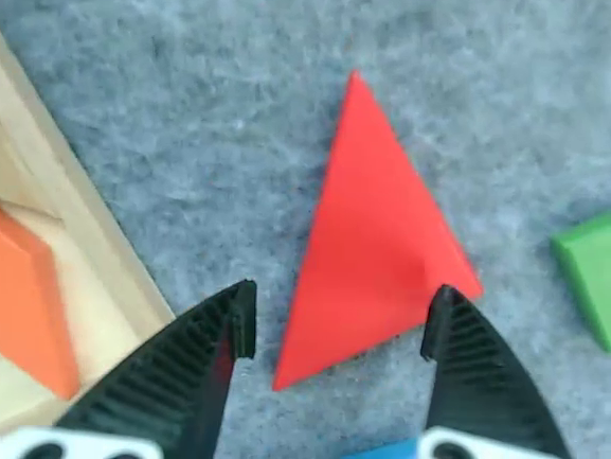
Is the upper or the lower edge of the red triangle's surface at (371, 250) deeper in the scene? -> The lower edge.
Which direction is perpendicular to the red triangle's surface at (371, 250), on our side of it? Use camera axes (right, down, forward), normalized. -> (-0.06, 0.31, -0.95)
